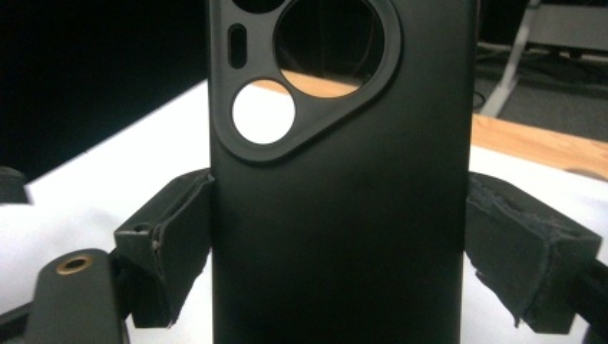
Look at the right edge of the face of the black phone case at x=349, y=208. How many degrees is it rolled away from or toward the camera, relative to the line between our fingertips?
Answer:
3 degrees toward.
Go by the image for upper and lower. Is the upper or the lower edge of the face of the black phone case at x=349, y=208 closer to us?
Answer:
Upper.
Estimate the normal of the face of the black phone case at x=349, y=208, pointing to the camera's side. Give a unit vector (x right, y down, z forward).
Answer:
[-0.04, 0.12, -0.99]
